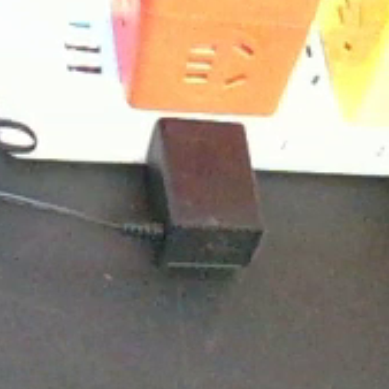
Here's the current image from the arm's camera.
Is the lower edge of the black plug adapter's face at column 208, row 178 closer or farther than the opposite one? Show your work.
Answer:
Normal (right, down, forward): [0.21, -0.60, -0.77]
Result: Closer.
